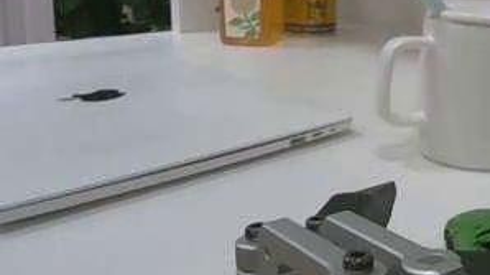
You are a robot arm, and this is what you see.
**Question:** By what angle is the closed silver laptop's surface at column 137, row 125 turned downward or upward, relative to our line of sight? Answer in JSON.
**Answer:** {"direction": "up", "degrees": 74}

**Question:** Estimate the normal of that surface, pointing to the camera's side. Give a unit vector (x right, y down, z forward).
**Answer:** (-0.06, -0.95, -0.31)

